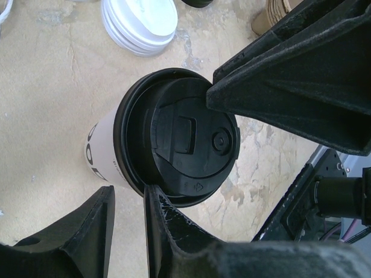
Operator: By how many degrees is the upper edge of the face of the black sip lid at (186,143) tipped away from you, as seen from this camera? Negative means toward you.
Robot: 4
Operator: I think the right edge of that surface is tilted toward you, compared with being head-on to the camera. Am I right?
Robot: no
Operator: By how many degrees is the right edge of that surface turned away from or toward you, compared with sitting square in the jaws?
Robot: 29 deg away
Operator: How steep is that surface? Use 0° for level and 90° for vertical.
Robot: 3 deg
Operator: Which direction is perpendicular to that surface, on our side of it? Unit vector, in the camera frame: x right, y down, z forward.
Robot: [0.62, -0.07, -0.78]
